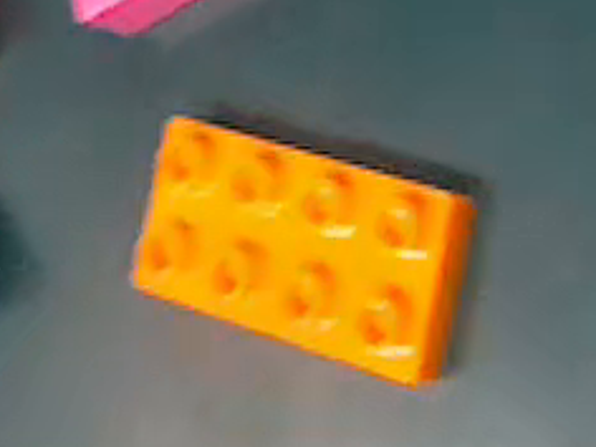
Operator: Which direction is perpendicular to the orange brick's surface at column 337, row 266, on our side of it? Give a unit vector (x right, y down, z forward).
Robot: x=-0.42, y=-0.09, z=-0.90
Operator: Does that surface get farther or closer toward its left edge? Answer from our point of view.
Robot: Farther
